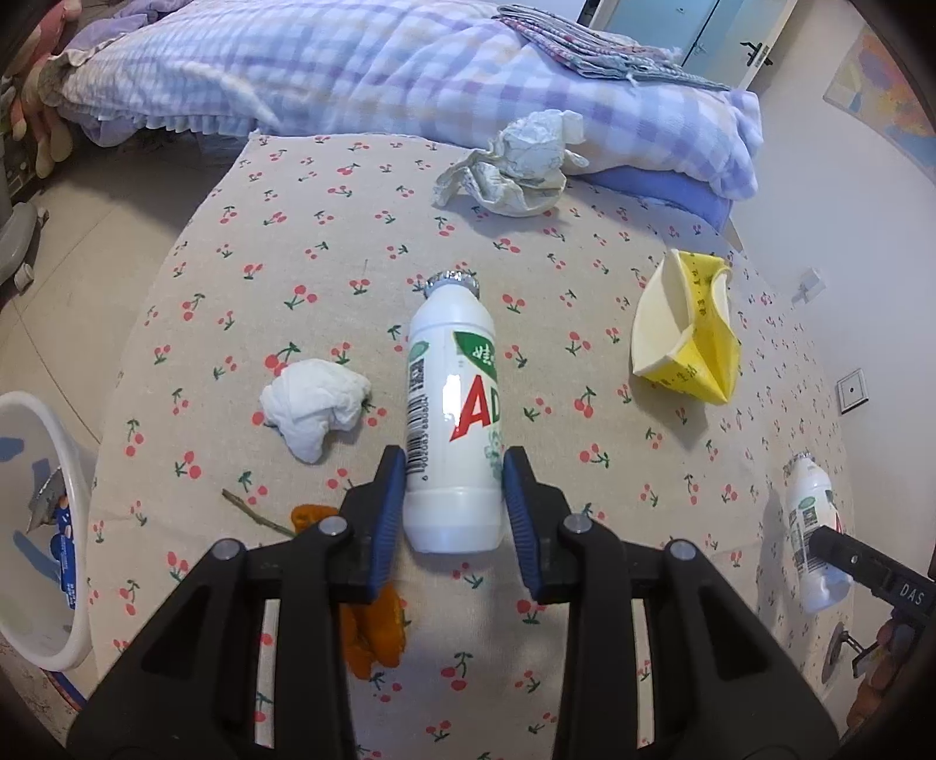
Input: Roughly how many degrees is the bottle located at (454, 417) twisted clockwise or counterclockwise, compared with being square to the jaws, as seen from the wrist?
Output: 1 degree counterclockwise
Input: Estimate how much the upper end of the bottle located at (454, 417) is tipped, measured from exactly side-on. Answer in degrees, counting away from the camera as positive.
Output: 25
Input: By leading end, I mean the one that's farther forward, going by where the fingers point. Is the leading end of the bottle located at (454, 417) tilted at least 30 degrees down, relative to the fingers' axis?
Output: No
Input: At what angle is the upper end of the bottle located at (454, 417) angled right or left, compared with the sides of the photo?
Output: 1 degree left
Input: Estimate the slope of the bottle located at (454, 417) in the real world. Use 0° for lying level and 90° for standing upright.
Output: 1 degree
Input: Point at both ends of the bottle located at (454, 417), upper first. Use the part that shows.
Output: (452, 279) and (456, 554)
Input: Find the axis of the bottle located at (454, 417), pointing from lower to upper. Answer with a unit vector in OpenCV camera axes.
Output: x=-0.03, y=-0.89, z=0.45
